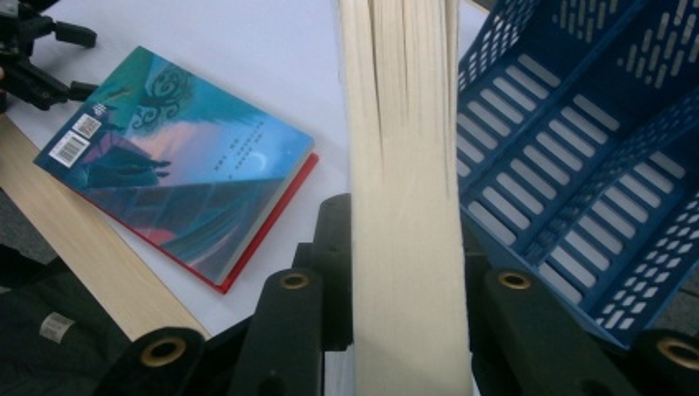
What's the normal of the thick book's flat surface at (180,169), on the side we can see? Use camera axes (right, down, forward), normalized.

[-0.04, -0.30, -0.95]

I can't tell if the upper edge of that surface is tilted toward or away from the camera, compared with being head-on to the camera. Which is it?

Away from the camera.

